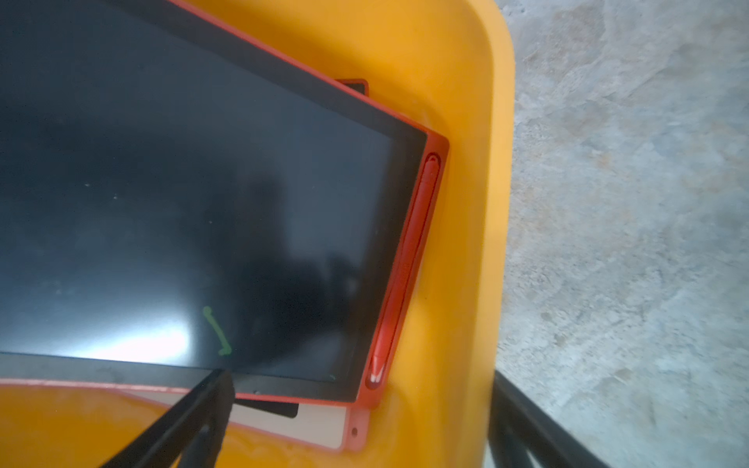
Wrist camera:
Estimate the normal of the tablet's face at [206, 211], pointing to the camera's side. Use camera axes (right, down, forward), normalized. x=0.29, y=0.06, z=-0.96
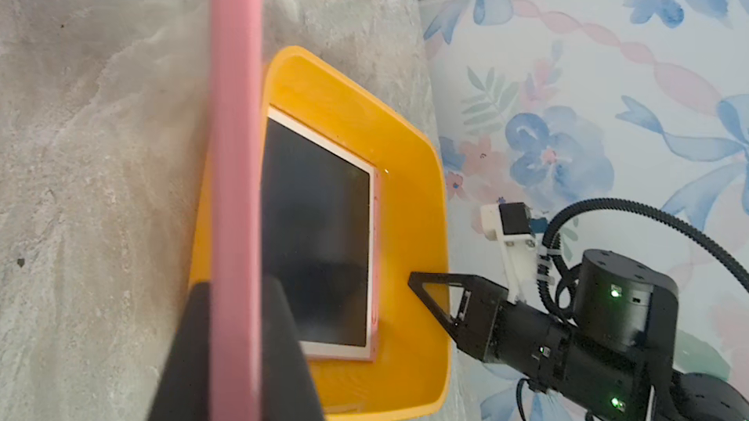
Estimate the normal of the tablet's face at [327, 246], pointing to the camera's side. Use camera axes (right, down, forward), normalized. x=0.89, y=0.00, z=-0.45
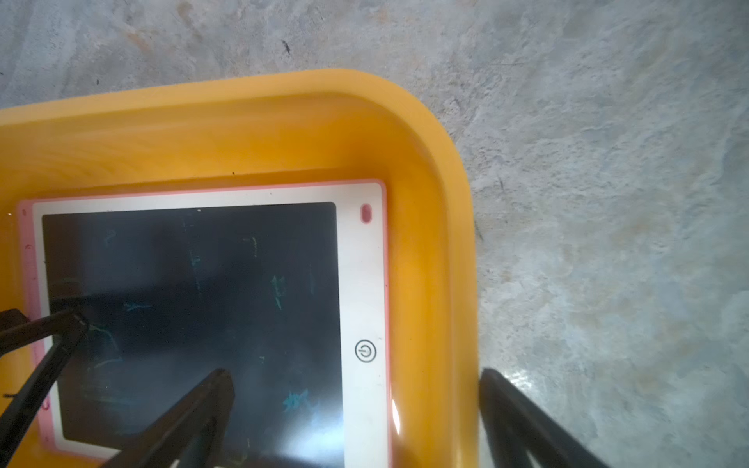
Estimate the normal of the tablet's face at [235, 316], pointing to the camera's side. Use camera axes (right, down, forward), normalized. x=-0.11, y=0.07, z=-0.99
